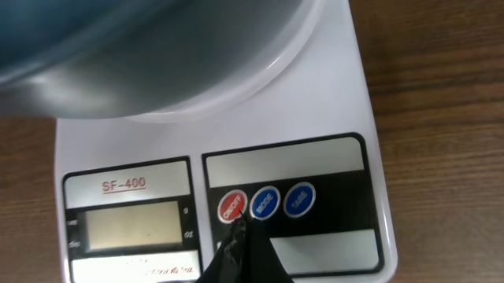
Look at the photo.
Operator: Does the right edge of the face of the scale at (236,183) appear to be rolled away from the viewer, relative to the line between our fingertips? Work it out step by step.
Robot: Normal (right, down, forward): [-0.18, -0.07, -0.98]
Line between the fingertips: [1.00, 0.01, 0.00]
Result: No
